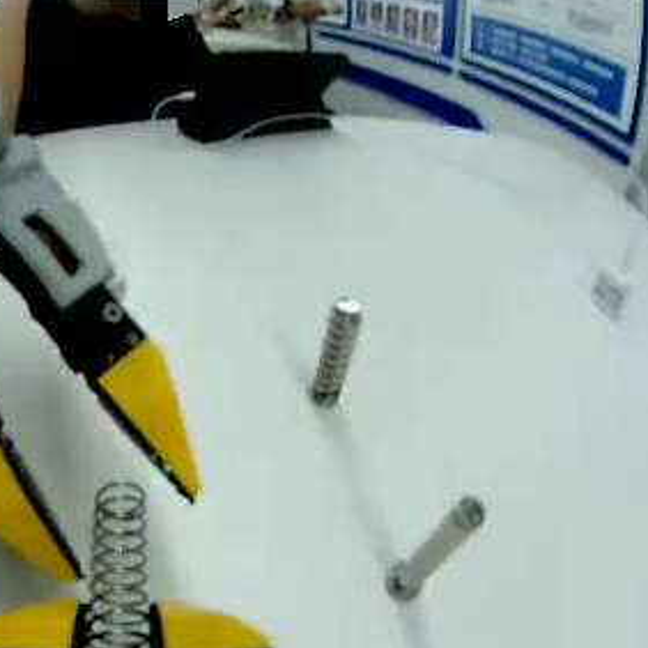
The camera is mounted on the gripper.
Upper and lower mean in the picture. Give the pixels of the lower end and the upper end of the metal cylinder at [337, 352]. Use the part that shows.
[320, 406] and [351, 298]
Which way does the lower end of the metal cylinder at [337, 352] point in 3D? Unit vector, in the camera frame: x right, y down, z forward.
x=-0.19, y=0.77, z=0.60
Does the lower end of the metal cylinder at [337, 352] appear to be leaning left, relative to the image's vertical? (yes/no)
yes
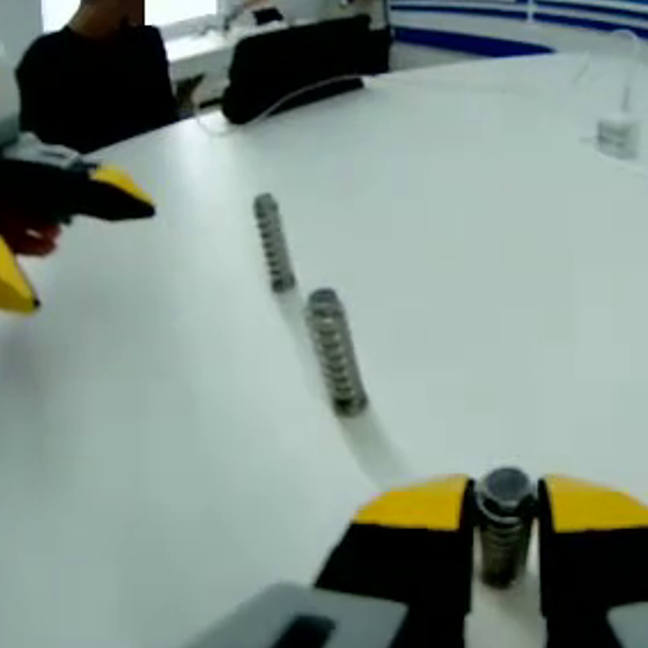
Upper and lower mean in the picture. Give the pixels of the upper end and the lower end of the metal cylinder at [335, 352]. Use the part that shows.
[318, 289] and [354, 413]
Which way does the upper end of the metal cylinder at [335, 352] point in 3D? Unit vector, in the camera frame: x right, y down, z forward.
x=-0.21, y=-0.76, z=-0.61
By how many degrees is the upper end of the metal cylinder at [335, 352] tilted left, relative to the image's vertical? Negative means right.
16
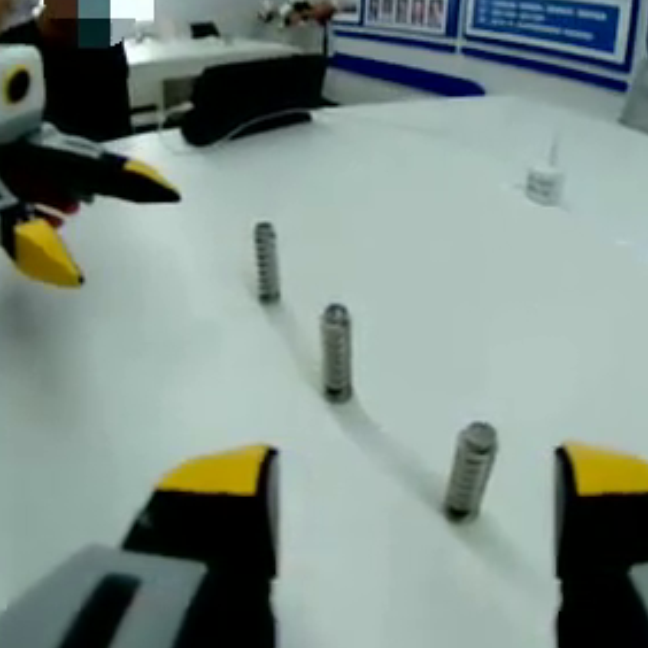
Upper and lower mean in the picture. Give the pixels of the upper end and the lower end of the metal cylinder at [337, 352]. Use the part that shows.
[335, 304] and [338, 401]
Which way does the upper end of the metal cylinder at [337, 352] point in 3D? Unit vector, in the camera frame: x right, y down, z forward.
x=-0.03, y=-0.79, z=-0.61
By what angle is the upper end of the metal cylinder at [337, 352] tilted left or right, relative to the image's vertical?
left by 2 degrees
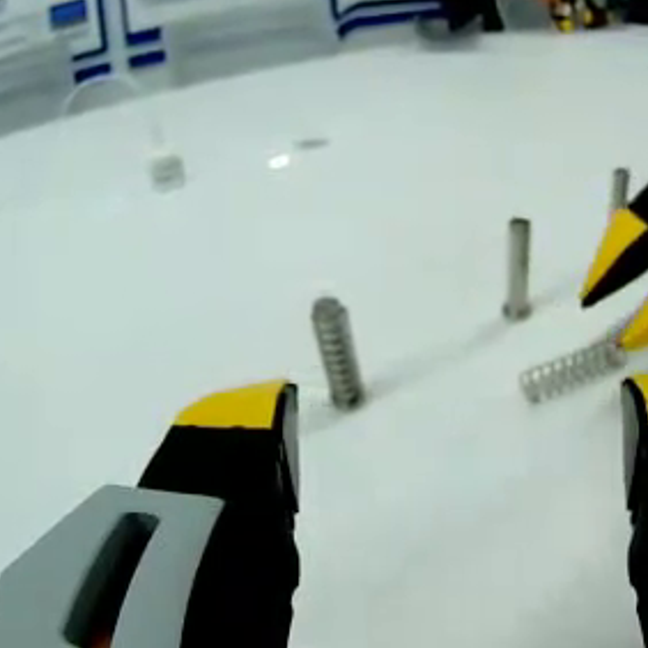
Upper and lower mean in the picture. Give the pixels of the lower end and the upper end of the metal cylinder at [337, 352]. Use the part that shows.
[351, 408] and [325, 296]
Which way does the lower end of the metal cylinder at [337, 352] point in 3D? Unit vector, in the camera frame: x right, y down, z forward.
x=0.16, y=0.76, z=0.63
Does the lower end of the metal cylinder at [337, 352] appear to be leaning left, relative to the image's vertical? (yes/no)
no
